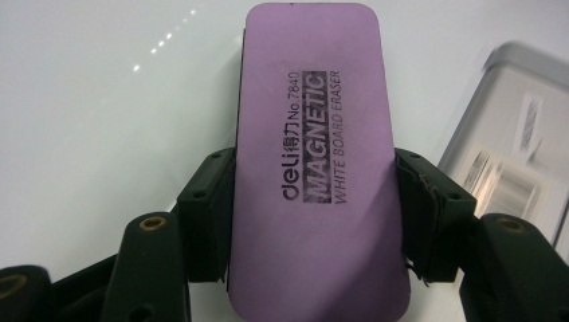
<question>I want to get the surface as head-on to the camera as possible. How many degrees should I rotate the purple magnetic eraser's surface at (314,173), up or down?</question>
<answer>Turn it 15 degrees down.</answer>
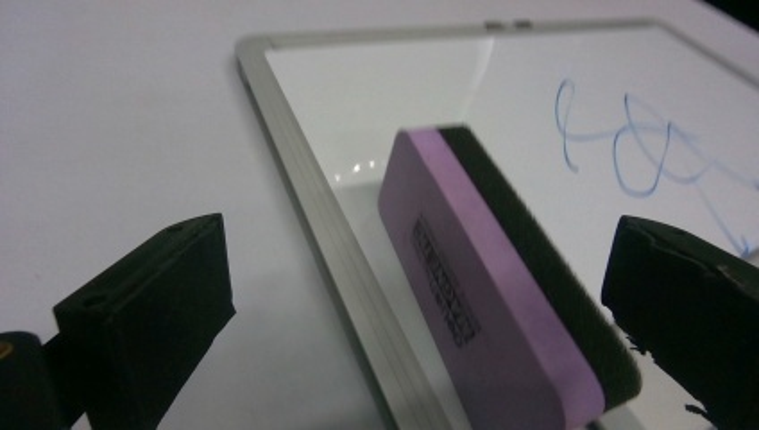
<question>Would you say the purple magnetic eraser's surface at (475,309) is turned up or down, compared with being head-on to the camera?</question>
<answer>Down.</answer>
